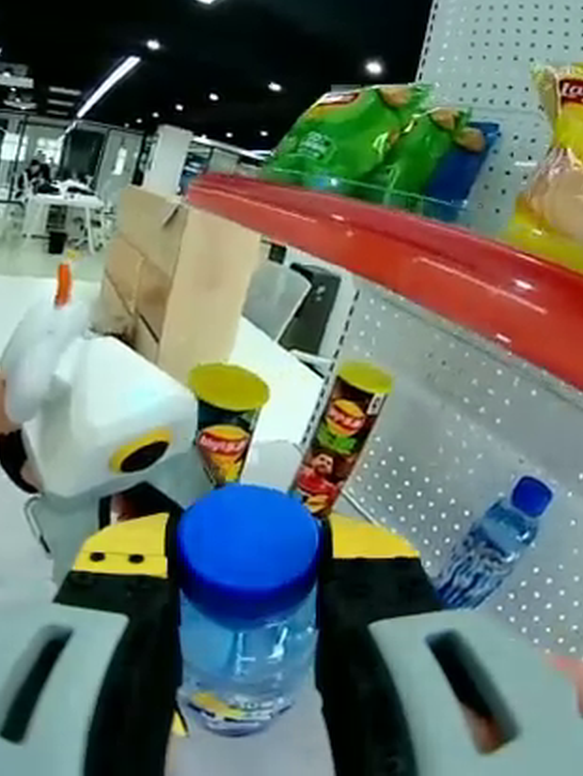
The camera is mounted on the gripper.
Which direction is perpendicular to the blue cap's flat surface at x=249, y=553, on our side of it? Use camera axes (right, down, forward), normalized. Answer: x=0.14, y=-0.75, z=-0.65
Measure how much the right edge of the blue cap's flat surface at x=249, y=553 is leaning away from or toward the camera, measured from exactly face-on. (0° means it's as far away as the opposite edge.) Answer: 5 degrees away
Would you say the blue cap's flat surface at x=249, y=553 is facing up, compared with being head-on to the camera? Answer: yes
